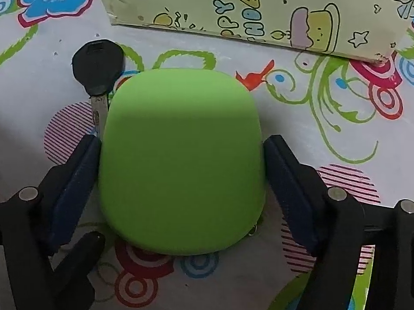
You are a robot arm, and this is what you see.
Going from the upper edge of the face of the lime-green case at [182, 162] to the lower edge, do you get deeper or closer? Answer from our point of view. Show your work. Normal (right, down, forward): [0.08, -0.36, -0.93]
Result: Closer.
